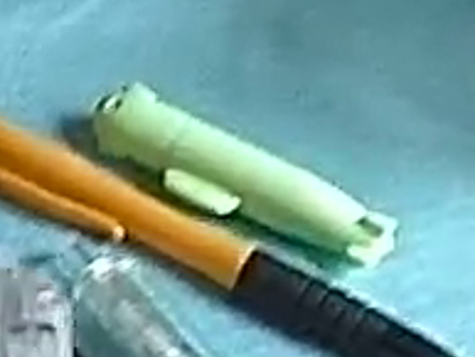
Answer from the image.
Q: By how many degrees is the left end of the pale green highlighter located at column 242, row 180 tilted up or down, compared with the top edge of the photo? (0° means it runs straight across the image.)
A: 24 deg up
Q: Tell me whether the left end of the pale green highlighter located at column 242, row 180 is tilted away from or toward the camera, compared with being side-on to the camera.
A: Away
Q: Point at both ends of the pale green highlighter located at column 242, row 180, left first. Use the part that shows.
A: column 93, row 112 and column 391, row 247
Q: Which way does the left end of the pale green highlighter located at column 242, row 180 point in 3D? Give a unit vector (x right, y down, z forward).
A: [-0.90, -0.41, 0.18]
